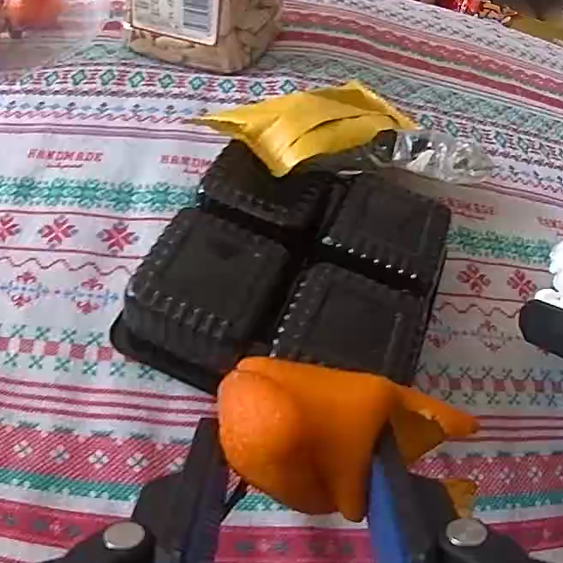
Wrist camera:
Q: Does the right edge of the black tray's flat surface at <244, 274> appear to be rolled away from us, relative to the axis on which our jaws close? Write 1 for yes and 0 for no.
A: 1
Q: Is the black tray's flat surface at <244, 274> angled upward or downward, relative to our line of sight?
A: Upward
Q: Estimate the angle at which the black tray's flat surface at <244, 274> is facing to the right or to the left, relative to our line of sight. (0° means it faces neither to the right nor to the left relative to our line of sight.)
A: 6 degrees to the right
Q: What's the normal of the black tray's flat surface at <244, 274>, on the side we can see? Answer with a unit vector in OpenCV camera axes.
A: [0.14, -0.55, -0.82]
